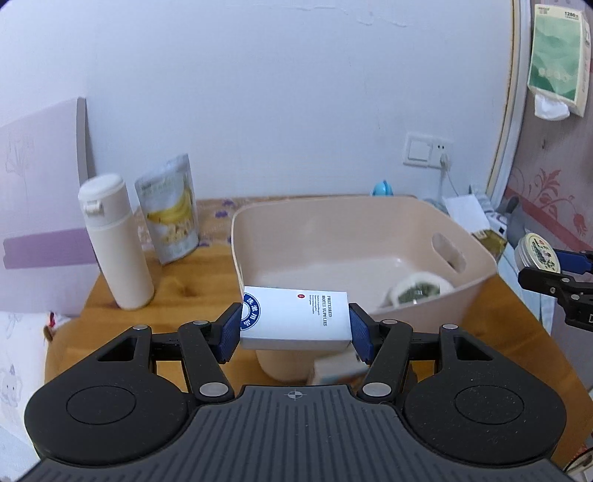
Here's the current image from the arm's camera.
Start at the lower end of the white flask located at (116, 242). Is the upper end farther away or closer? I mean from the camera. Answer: closer
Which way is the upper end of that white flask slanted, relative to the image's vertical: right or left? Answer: left
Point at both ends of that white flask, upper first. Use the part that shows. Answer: (99, 175) and (140, 307)
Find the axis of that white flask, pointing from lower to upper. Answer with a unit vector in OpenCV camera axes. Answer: (0.07, -0.83, -0.56)
